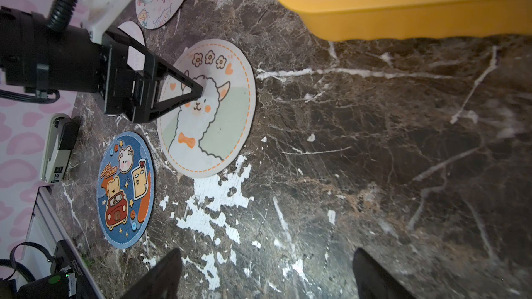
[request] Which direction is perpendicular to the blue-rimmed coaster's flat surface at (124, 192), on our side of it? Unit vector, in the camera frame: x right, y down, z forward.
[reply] (-0.47, -0.03, -0.88)
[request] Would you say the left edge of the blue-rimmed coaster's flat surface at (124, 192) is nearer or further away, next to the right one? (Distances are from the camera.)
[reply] further away
